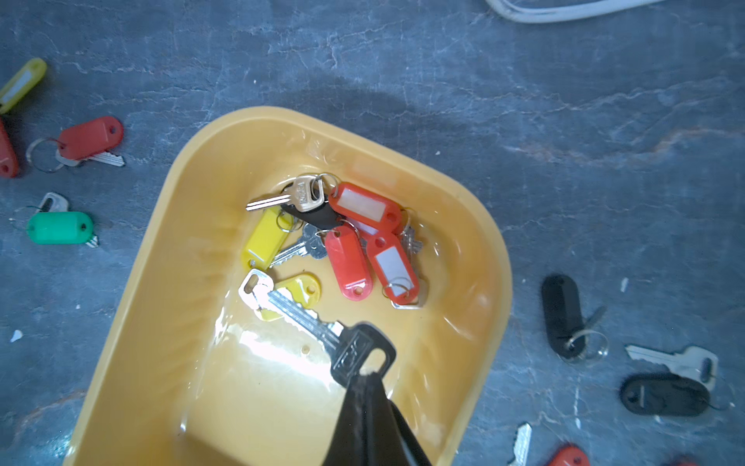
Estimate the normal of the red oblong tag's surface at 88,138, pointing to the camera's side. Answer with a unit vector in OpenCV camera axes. x=0.00, y=-0.02, z=-1.00
